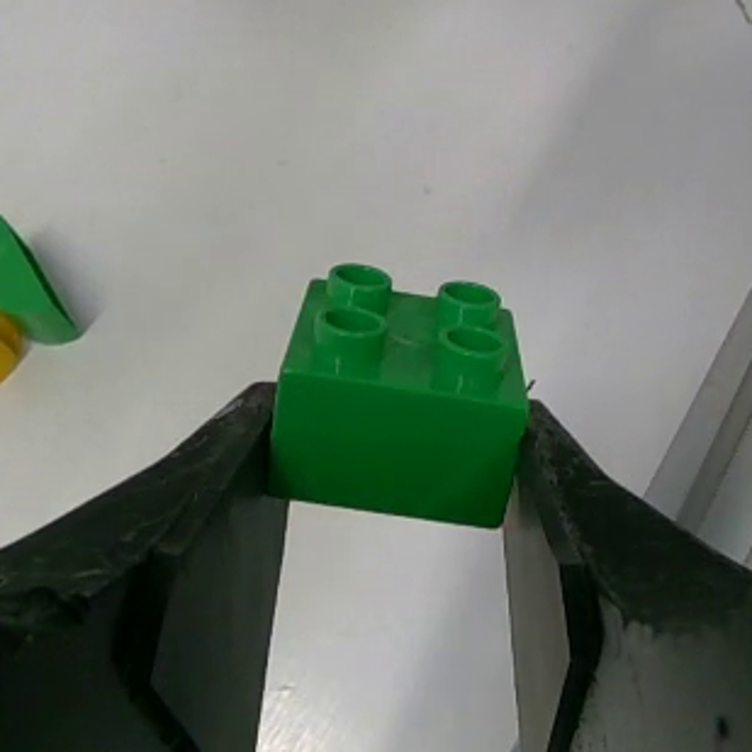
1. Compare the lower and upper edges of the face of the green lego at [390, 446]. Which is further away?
lower
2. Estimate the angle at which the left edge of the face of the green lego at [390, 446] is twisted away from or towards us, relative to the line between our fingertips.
2 degrees towards
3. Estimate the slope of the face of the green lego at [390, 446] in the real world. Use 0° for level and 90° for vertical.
48 degrees
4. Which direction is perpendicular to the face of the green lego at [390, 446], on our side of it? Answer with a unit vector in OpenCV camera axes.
[-0.03, 0.47, -0.88]
